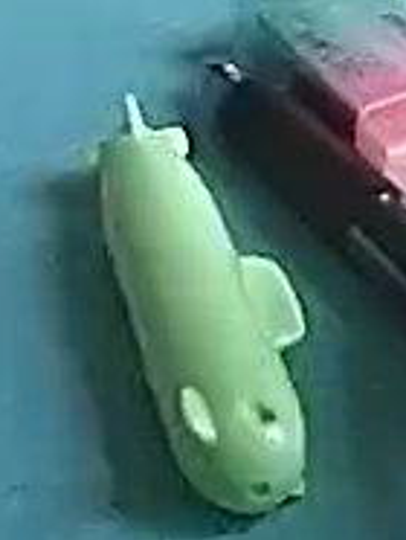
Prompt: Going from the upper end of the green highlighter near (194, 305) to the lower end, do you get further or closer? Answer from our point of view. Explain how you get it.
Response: Ends: lower (272, 510); upper (118, 101)
Axis, upper to lower (right, down, forward): x=0.23, y=0.58, z=-0.78
Result: closer

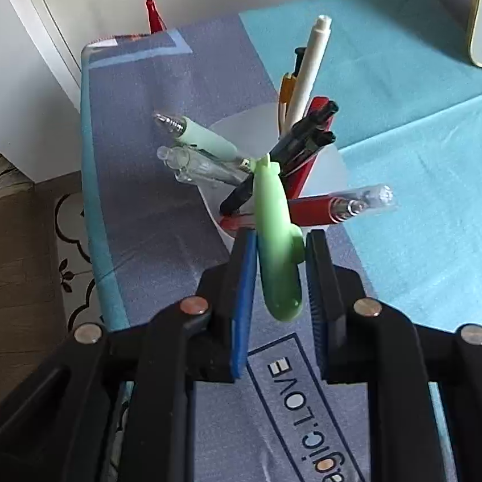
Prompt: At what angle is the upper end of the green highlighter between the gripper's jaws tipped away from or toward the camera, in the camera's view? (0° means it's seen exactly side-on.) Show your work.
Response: Ends: upper (262, 155); lower (291, 320)
Axis, lower to upper (right, down, forward): x=-0.10, y=-0.90, z=0.43
Result: away from the camera by 26 deg

